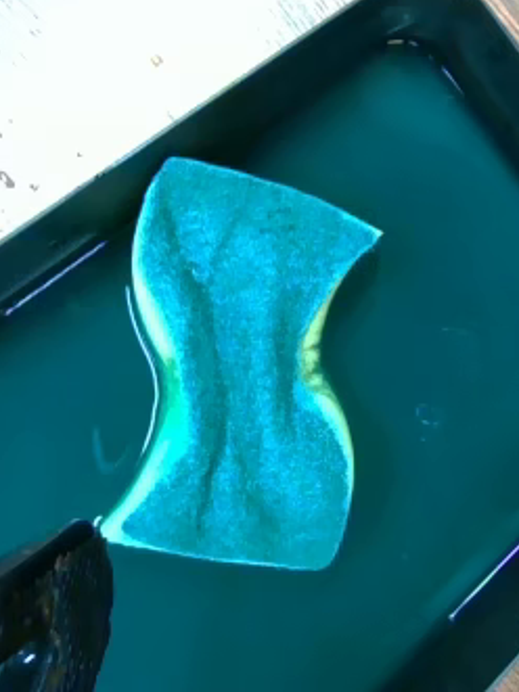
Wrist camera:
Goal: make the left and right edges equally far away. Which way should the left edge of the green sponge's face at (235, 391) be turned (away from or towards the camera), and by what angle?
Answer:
0°
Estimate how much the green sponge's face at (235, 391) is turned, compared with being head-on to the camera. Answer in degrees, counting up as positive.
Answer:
-3
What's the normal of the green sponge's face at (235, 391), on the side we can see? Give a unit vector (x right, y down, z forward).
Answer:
(0.02, 0.00, -1.00)
